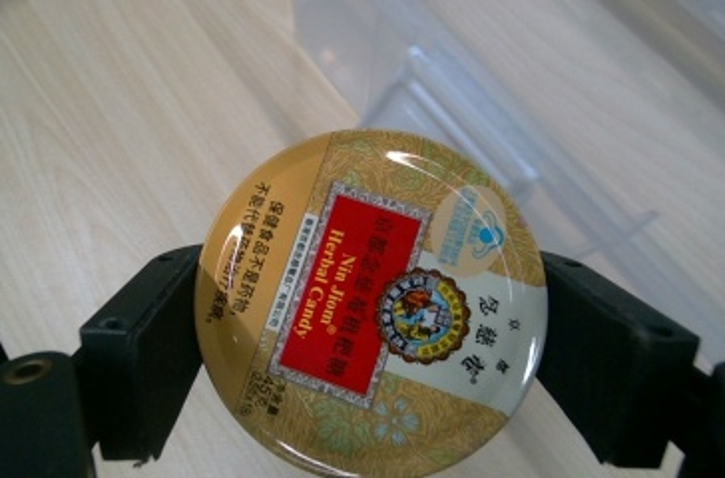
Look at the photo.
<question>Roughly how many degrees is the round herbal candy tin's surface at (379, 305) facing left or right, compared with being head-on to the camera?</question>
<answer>4 degrees right</answer>
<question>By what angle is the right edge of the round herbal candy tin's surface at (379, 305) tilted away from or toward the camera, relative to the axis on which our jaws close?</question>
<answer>4 degrees toward</answer>
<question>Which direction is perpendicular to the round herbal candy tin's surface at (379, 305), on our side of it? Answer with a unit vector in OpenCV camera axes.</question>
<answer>[0.04, -0.16, -0.99]</answer>
